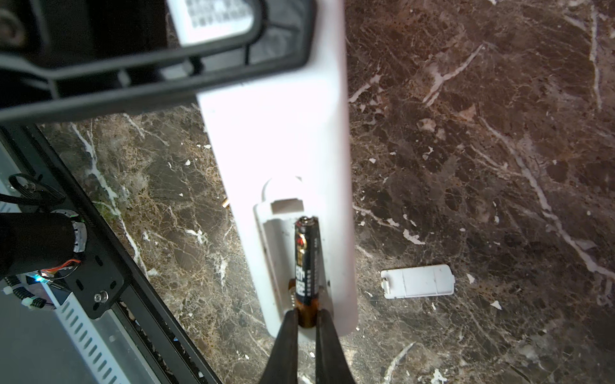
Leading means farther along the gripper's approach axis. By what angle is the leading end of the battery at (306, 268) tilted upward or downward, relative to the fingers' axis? up by 71 deg
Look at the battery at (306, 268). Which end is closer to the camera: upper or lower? upper
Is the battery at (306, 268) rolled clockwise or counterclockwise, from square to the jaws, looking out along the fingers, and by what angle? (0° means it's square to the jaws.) 0 deg
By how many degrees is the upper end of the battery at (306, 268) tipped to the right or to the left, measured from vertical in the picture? 0 deg
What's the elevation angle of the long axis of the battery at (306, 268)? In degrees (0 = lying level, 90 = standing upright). 11 deg
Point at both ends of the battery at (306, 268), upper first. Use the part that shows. (306, 216) and (307, 327)
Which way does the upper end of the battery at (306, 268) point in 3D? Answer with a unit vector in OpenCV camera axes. x=0.00, y=-0.99, z=-0.11
